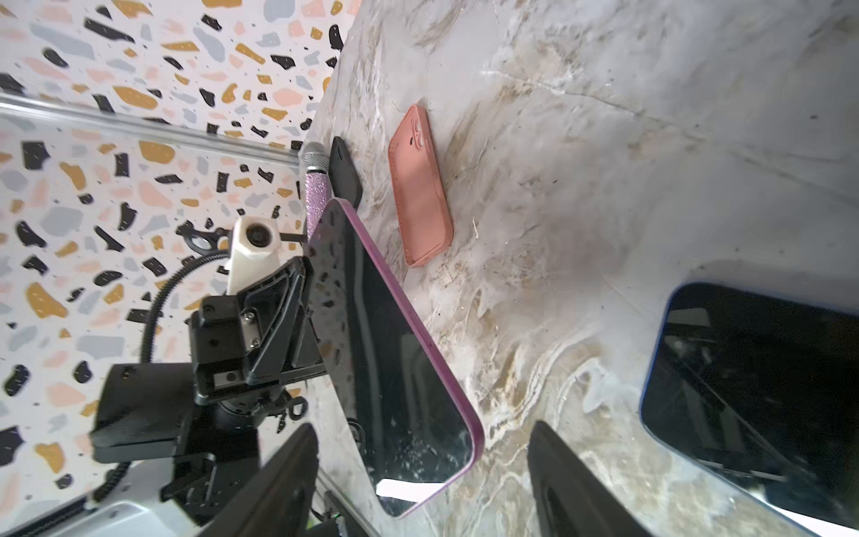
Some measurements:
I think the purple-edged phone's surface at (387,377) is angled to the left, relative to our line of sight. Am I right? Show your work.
Normal (right, down, forward): [-0.69, -0.01, -0.73]
Result: yes
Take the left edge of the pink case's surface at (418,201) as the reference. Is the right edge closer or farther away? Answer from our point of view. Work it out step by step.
Normal (right, down, forward): [-0.83, 0.00, -0.56]
Result: closer
